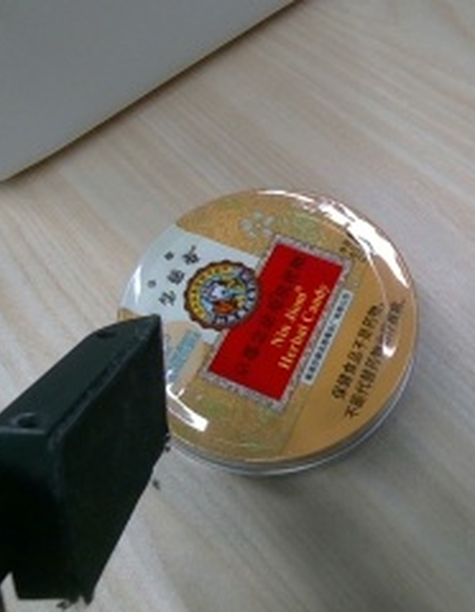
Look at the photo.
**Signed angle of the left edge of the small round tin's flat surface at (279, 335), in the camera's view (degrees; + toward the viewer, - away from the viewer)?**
-6

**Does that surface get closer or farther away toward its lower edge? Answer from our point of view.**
closer

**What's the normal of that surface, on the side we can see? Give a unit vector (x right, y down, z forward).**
[-0.16, -0.43, -0.89]

